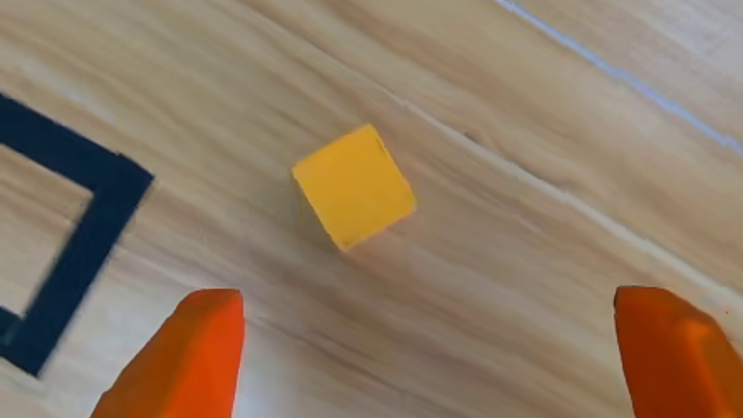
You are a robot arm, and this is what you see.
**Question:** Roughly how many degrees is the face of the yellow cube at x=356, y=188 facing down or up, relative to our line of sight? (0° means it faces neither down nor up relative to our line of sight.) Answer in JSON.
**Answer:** {"direction": "up", "degrees": 7}

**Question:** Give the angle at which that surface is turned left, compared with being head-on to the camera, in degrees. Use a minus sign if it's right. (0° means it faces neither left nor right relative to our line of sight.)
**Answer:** -5

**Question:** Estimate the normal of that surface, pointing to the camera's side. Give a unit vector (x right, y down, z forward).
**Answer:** x=0.11, y=-0.08, z=-0.99

